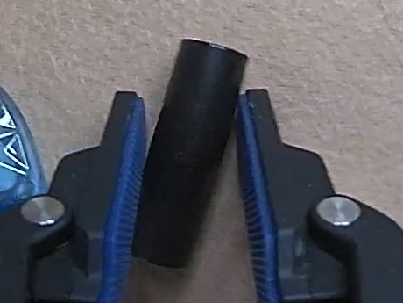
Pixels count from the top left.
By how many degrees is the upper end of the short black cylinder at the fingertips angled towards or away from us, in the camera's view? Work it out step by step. Ends: upper column 217, row 45; lower column 156, row 265
Axis, lower to upper (right, down, forward): [0.26, -0.96, -0.07]
Result: 5 degrees towards
